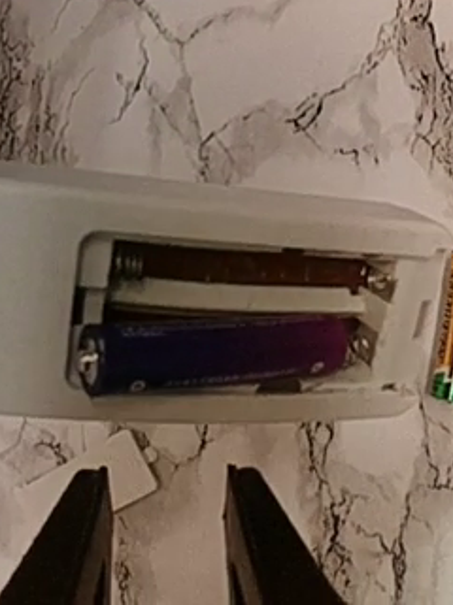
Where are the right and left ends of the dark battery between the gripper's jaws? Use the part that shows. (357,344) and (76,360)
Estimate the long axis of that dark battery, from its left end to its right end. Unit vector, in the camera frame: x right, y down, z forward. x=0.91, y=-0.02, z=0.42
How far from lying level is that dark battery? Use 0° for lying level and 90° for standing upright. 49 degrees
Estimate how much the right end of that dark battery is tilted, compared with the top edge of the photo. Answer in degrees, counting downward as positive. -3
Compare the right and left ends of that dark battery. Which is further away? the right end
